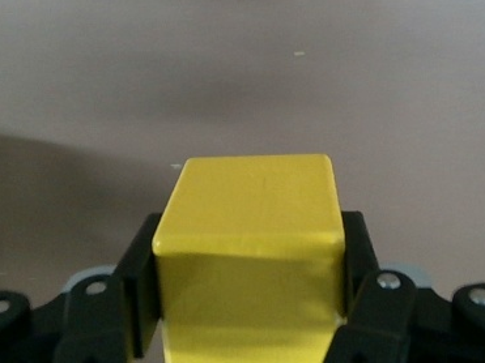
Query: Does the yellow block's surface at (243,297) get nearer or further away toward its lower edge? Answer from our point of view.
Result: further away
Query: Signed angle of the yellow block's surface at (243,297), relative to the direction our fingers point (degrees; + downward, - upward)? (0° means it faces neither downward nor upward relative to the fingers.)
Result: 2
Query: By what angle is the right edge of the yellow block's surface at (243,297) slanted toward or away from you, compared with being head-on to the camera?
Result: toward by 6°
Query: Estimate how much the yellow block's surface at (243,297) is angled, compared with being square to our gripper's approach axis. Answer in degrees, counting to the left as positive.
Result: 1
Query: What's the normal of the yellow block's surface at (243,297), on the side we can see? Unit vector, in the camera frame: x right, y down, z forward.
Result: (-0.10, 0.39, -0.92)
